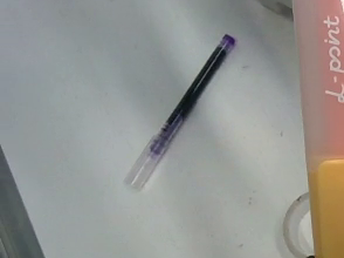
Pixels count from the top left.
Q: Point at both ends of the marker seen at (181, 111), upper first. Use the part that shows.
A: (231, 36) and (131, 186)
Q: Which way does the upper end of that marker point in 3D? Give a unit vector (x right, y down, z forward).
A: (0.54, -0.84, 0.10)
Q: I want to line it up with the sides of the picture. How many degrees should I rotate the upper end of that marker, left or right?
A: turn it left by 33°
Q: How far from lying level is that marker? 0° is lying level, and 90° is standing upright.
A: 0°
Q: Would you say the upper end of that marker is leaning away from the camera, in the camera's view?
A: yep
